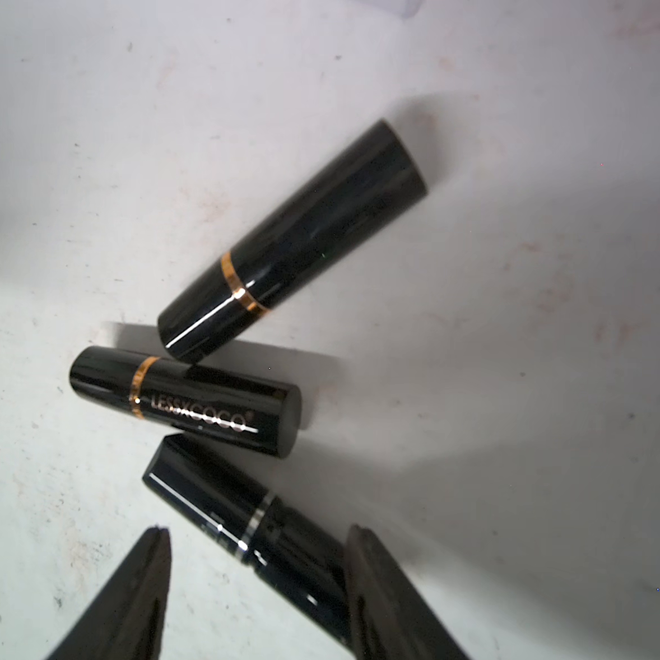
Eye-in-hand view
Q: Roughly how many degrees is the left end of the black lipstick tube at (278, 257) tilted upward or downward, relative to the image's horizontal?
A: Downward by 39 deg
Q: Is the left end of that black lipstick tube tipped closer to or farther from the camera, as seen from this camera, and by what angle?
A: Farther from the camera by 19 deg
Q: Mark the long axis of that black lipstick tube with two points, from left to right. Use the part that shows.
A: (164, 347) and (408, 153)
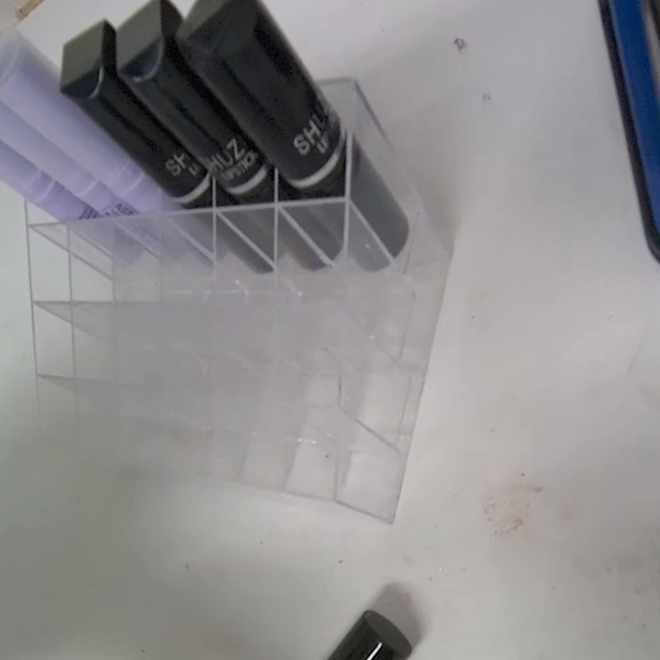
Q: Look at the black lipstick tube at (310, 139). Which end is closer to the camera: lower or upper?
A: The upper end
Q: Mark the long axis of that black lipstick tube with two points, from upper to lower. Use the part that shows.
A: (188, 12) and (409, 242)
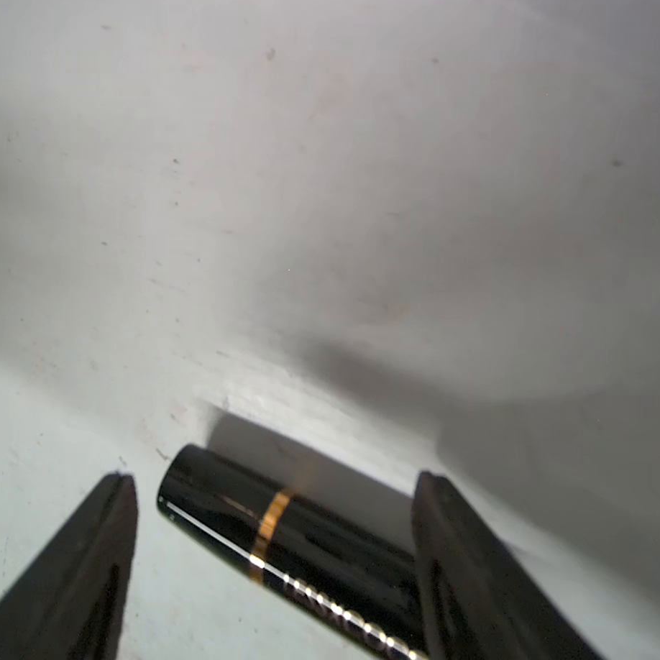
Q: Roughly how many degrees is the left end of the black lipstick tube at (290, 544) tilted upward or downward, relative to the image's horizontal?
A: Upward by 31 deg
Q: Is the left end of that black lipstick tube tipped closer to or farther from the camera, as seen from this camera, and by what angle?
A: Farther from the camera by 18 deg
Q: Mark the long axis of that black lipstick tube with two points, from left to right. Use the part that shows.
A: (167, 470) and (433, 631)
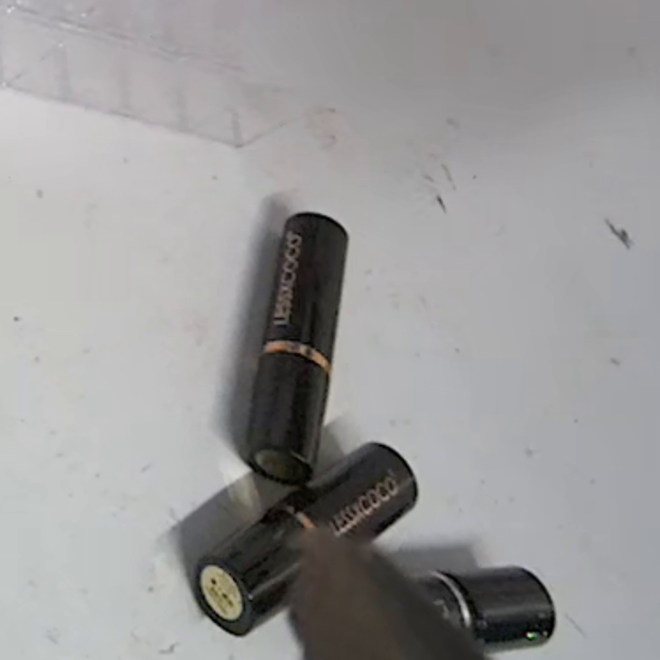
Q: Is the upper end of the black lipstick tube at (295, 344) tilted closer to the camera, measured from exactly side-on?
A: No
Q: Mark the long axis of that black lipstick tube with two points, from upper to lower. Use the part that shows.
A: (319, 214) and (270, 479)
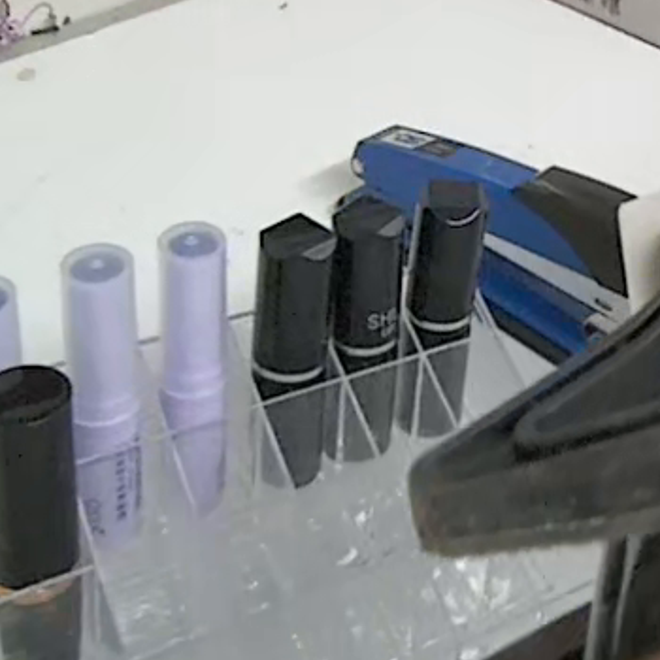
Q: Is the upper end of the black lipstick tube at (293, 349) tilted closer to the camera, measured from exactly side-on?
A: Yes
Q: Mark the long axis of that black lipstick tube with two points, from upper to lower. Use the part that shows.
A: (293, 215) and (293, 486)
